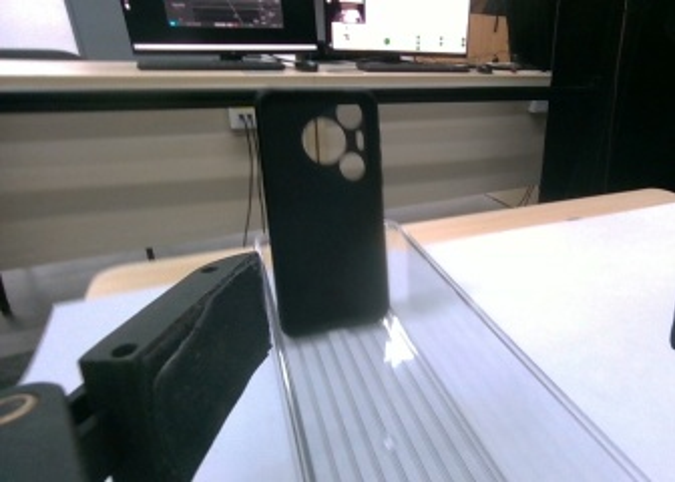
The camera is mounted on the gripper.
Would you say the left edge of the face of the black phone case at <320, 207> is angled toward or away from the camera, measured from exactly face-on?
toward
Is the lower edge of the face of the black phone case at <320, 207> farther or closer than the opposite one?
farther
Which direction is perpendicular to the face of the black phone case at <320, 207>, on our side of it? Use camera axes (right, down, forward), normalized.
x=0.19, y=0.23, z=-0.96
